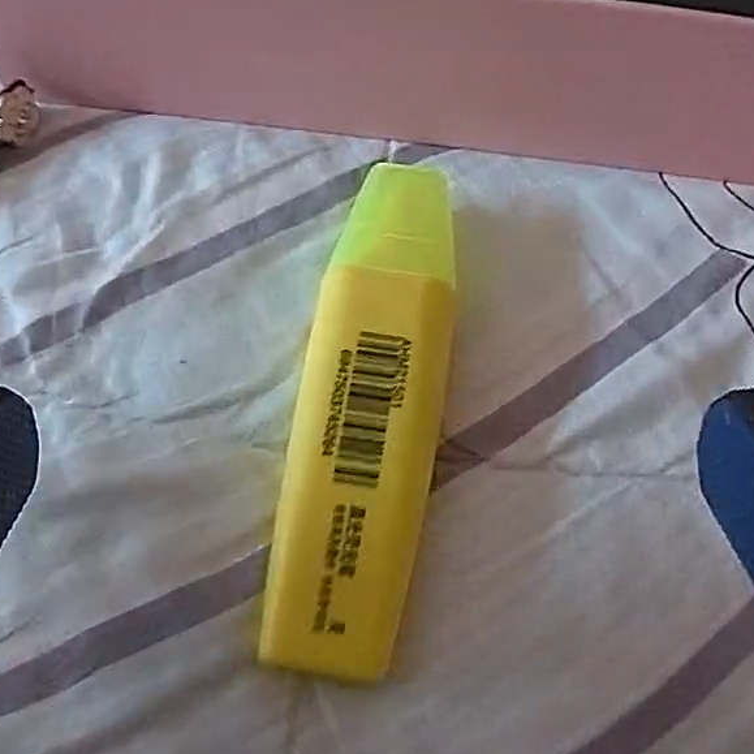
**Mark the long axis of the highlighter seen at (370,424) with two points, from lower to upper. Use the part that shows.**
(322,679) and (414,166)

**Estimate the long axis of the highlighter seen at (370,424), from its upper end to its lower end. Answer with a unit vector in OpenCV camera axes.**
x=-0.16, y=0.90, z=-0.40

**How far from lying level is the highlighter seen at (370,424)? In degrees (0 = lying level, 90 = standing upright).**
5°

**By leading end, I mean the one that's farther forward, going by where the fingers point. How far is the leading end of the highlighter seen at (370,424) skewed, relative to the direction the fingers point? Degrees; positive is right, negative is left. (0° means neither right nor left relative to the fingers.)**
12

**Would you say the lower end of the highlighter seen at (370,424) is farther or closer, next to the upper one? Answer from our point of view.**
closer

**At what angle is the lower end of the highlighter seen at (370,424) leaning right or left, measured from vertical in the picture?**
left by 10°

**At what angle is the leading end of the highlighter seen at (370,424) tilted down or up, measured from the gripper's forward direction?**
up by 37°

